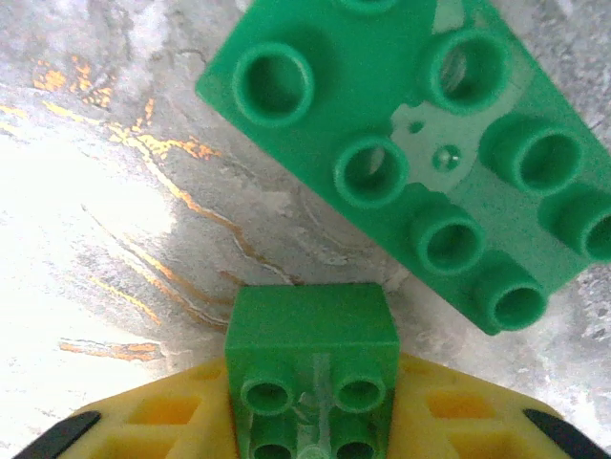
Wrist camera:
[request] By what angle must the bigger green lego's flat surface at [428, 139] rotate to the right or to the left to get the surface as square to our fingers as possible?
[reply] Turn it left by 2 degrees
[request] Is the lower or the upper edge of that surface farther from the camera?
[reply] Lower
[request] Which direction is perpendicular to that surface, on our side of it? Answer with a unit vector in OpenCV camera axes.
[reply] (0.03, 0.42, -0.91)
